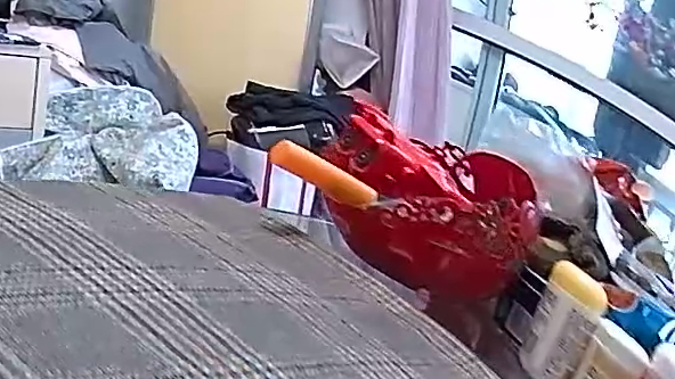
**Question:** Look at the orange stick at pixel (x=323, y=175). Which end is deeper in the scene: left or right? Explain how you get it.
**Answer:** Ends: left (x=269, y=147); right (x=375, y=206)
Axis, right to left (right, down, forward): [-0.78, -0.38, -0.50]
Result: Right

